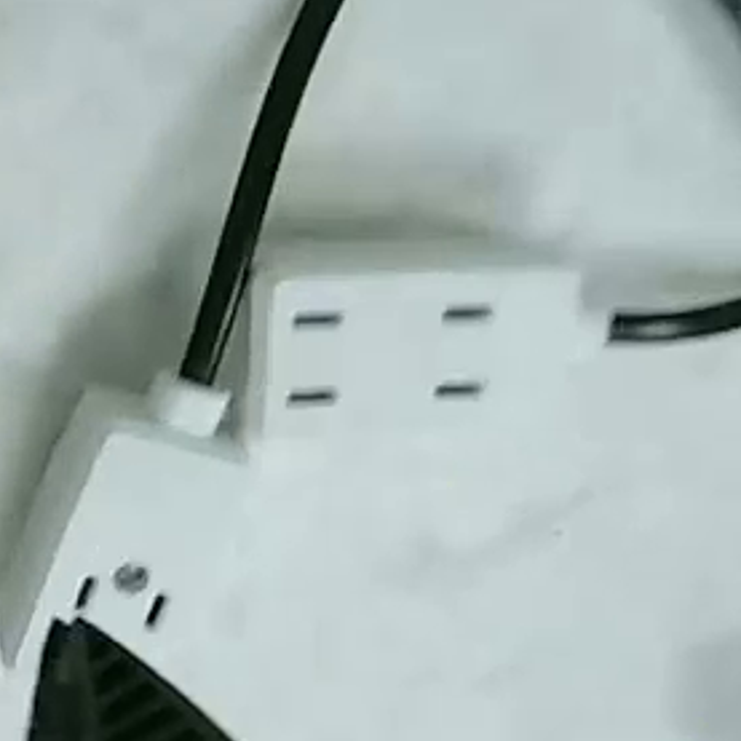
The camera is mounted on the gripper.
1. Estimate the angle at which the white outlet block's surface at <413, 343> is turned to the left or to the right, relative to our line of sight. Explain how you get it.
Normal (right, down, forward): [0.37, 0.35, -0.86]
Result: Right by 25 deg.
